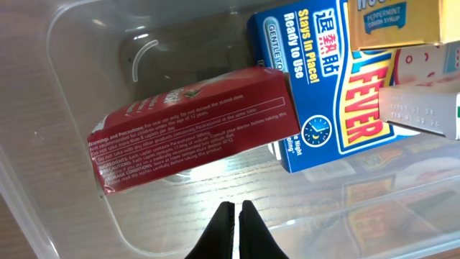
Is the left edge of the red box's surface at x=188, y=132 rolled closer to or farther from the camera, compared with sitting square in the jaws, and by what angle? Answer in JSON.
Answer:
{"direction": "closer", "degrees": 3}
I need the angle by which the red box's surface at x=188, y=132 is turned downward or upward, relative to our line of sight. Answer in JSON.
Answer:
{"direction": "down", "degrees": 11}
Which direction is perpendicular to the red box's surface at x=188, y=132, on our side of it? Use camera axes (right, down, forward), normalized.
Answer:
x=0.04, y=0.17, z=-0.98
